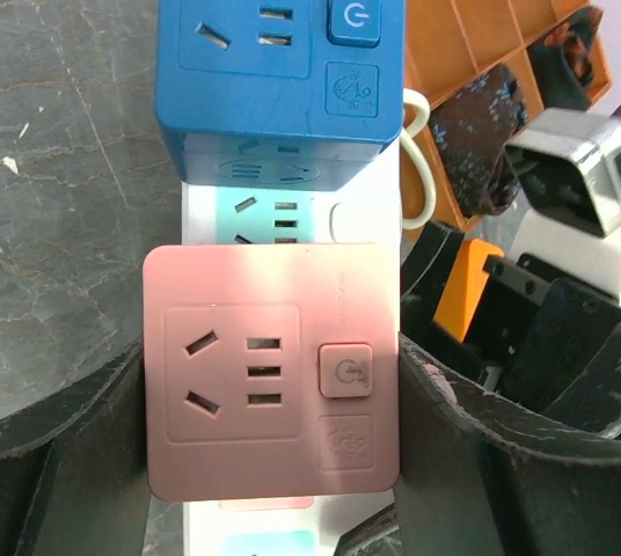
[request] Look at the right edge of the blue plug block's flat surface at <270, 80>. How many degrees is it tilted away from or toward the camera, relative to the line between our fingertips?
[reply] away by 8 degrees
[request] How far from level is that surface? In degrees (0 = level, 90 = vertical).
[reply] 30 degrees
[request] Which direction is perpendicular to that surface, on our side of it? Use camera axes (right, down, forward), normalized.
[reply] (0.19, 0.04, -0.98)
